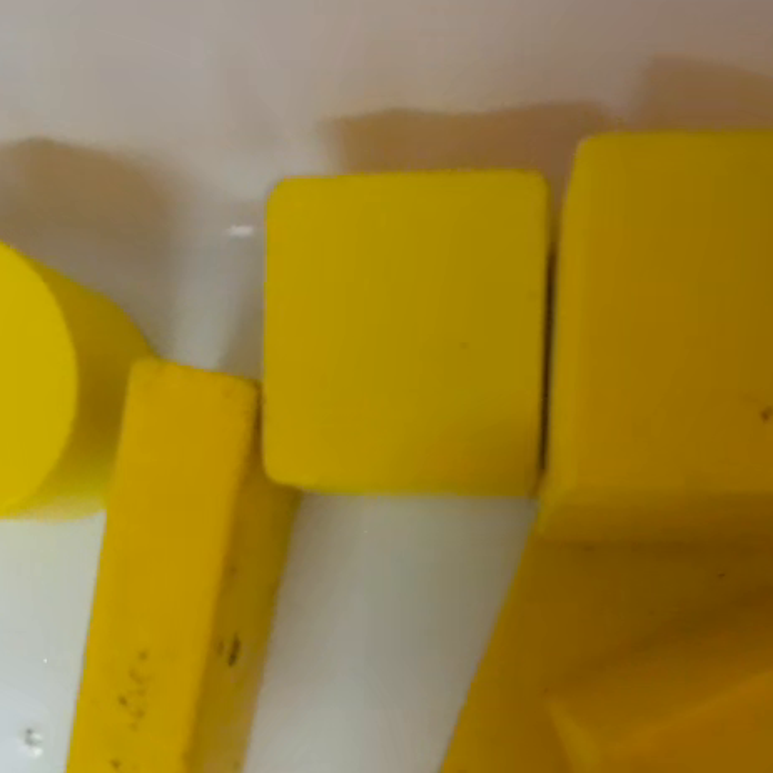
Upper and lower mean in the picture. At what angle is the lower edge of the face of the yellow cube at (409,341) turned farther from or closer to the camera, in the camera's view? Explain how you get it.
Normal (right, down, forward): (-0.16, -0.11, -0.98)
Result: 8 degrees closer

